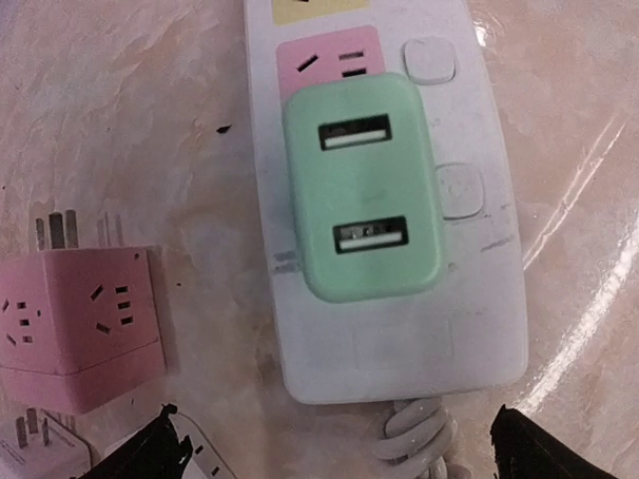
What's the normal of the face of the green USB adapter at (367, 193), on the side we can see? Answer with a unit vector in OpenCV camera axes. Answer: (-0.17, 0.03, -0.98)
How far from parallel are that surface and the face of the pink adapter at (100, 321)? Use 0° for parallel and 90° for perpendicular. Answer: 87 degrees
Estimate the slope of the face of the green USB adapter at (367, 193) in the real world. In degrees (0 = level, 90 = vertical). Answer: 4 degrees
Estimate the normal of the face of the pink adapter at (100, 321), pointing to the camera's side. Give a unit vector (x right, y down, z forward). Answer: (0.97, -0.13, -0.22)
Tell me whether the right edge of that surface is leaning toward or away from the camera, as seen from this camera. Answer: Away
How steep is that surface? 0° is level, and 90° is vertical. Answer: 90 degrees
